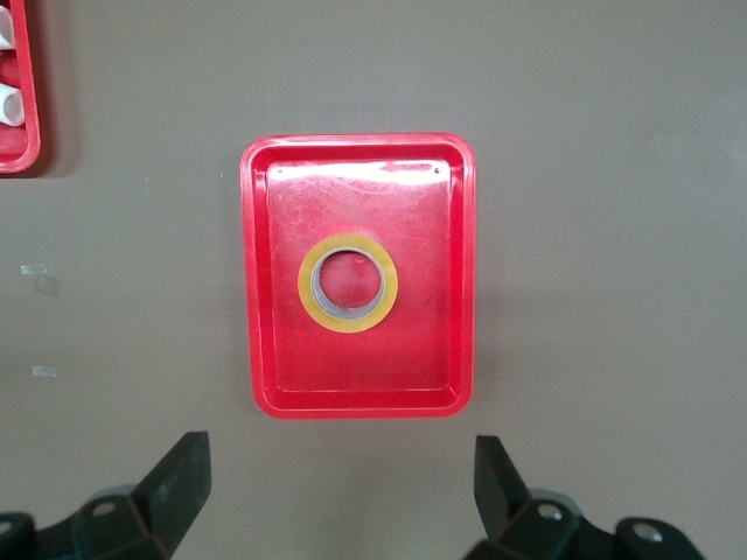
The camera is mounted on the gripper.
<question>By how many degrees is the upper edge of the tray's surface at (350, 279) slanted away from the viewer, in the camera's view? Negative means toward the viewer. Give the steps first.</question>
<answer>Normal (right, down, forward): (-0.02, 0.14, -0.99)
Result: -8</answer>
